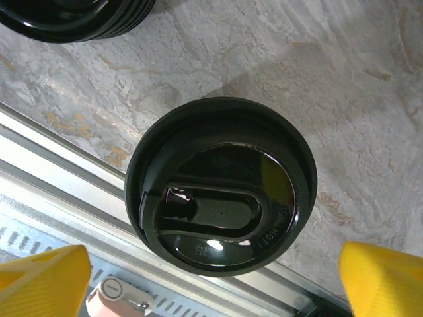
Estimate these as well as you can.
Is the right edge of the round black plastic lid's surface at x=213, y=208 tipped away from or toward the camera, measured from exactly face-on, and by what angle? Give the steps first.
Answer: Normal (right, down, forward): x=0.09, y=0.31, z=-0.95
Result: 6° away
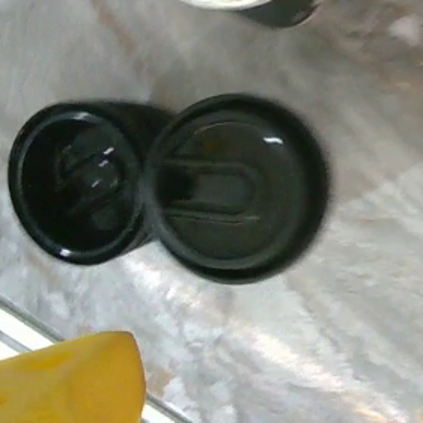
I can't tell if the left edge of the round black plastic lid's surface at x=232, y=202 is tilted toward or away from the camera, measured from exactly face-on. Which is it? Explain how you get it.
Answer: Normal (right, down, forward): x=-0.33, y=0.06, z=-0.94
Result: Away
